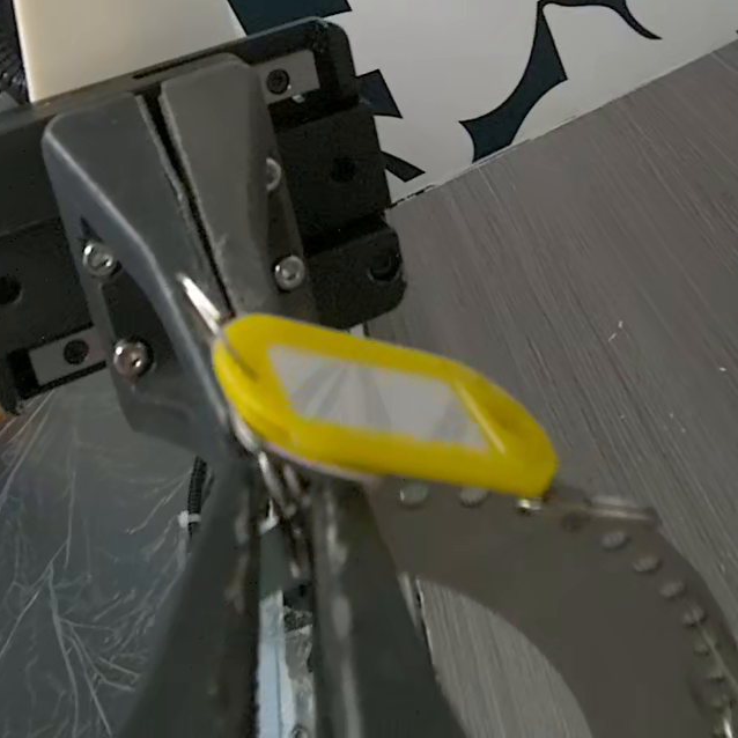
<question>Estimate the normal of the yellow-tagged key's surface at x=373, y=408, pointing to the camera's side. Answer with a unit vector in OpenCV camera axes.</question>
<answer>x=0.38, y=-0.77, z=-0.52</answer>
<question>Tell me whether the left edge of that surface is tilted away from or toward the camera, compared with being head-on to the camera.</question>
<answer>toward the camera</answer>
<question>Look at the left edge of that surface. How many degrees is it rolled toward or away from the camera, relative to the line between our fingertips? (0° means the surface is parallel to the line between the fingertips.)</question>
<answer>toward the camera by 20°</answer>
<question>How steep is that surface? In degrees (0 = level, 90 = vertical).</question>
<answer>48°</answer>
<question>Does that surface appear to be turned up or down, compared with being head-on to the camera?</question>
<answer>up</answer>
